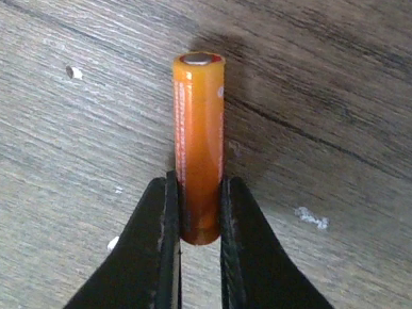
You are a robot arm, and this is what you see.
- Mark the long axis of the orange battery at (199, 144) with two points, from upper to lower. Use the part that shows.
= (199, 52) and (200, 244)
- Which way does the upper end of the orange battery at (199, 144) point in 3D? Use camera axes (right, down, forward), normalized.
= (0.00, -0.86, -0.51)
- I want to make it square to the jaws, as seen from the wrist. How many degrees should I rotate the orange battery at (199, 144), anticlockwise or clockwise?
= 0 degrees.
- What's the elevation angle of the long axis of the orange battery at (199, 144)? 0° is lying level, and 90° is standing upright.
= 2 degrees.
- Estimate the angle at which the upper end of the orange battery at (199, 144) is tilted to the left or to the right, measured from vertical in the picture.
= 0 degrees.
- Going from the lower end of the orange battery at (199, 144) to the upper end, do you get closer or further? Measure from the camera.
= Closer.
